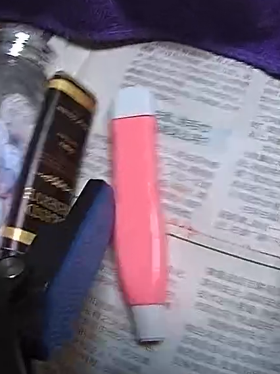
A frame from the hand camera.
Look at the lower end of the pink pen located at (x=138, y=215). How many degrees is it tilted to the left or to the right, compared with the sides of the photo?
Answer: 4° right
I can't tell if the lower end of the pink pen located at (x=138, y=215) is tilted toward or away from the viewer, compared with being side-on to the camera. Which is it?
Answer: toward
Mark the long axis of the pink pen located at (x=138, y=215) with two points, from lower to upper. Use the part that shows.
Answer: (x=150, y=343) and (x=132, y=86)
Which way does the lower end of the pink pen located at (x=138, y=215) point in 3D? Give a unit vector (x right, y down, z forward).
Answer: [0.05, 0.95, -0.32]
